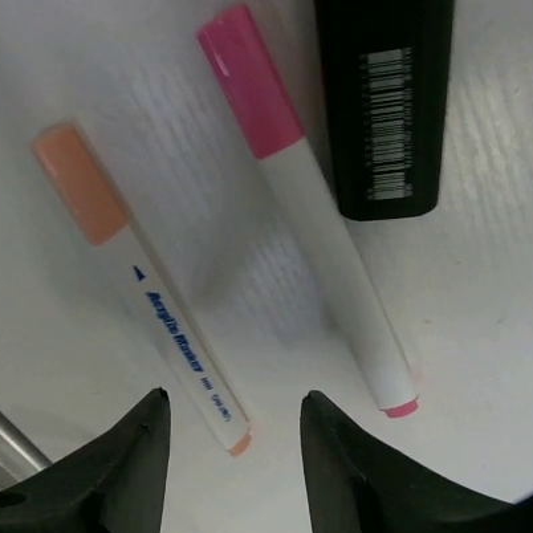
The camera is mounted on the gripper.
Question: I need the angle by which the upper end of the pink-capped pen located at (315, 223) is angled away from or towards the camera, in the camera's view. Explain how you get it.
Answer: Ends: upper (215, 16); lower (406, 415)
Axis, lower to upper (right, down, forward): [-0.44, -0.79, -0.43]
Result: Towards by 28°.

